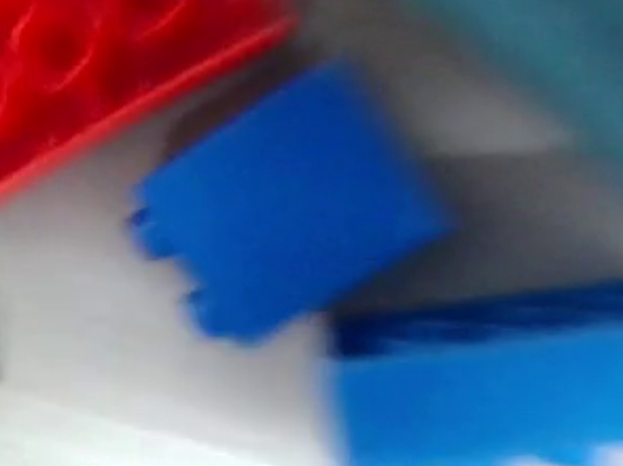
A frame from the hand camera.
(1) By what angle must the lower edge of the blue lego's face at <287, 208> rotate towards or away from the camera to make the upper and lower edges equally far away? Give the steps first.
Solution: Normal (right, down, forward): [-0.02, 0.11, -0.99]
Result: turn it towards the camera by 5°
